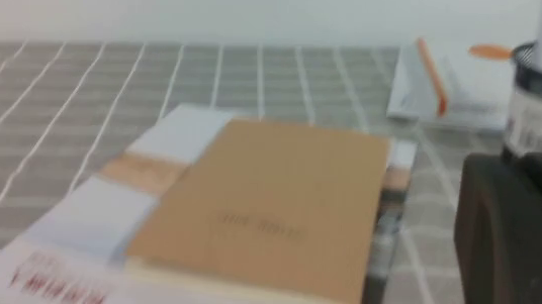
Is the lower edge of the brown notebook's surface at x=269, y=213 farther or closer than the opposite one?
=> Closer.
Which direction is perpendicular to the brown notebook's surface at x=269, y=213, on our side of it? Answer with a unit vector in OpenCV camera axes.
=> (0.02, -0.87, -0.50)
